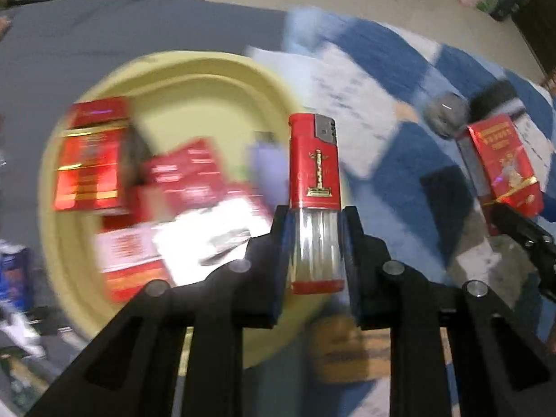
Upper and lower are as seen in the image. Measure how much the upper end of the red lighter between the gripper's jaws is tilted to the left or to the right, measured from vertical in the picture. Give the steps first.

Ends: upper x=314, y=112; lower x=318, y=293
Result: left by 1 degree

